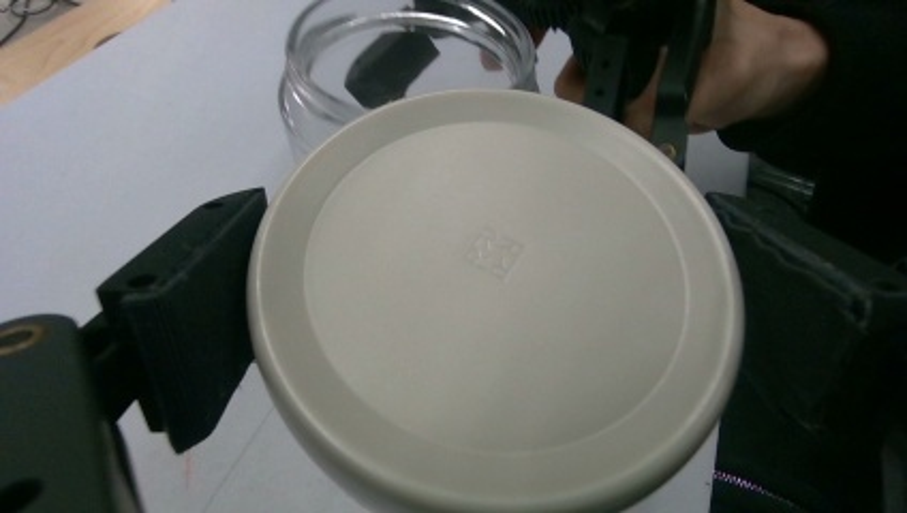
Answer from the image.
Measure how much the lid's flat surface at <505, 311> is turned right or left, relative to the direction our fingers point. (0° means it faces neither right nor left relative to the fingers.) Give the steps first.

Normal (right, down, forward): (0.01, -0.46, -0.89)
Fingers: (0.00, -0.30, 0.95)
Result: 1° right

